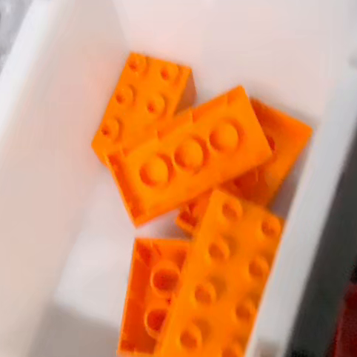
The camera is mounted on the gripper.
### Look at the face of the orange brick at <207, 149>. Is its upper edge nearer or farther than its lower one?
farther

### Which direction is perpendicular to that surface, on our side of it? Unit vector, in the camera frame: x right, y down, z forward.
[-0.17, -0.33, -0.93]

